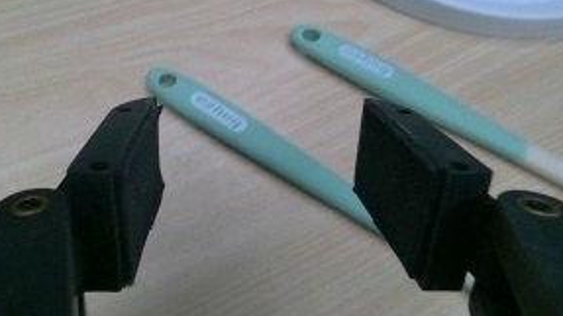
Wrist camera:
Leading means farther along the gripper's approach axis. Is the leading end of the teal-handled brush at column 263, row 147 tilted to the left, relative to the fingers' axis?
yes
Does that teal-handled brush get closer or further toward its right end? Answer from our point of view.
closer
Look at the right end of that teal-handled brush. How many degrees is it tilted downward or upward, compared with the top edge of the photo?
32° downward
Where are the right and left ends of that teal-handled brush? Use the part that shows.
column 384, row 222 and column 148, row 75
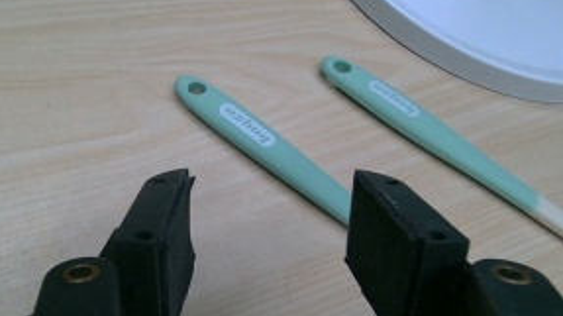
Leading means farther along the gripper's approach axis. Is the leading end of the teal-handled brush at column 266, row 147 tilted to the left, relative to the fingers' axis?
yes
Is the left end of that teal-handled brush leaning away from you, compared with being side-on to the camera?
yes
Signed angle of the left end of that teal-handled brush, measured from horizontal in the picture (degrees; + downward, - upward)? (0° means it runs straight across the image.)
-38
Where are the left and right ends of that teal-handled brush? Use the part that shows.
column 177, row 78 and column 354, row 214
